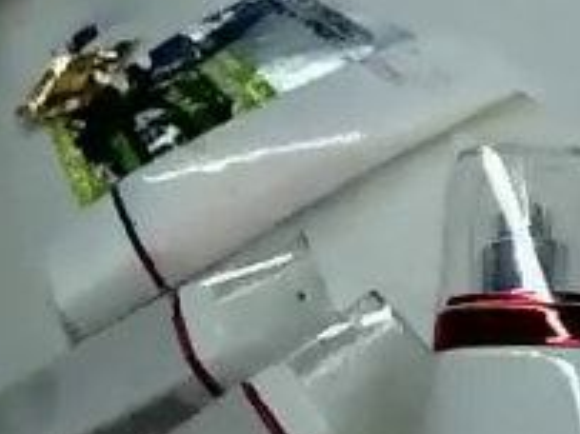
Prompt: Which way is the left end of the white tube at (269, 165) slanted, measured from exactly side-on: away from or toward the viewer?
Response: toward

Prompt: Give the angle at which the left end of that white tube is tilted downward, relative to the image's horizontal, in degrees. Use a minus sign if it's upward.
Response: 29

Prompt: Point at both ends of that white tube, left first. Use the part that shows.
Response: (52, 301) and (501, 48)

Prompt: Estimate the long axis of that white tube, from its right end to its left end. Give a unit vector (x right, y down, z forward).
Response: x=-0.83, y=0.49, z=-0.28

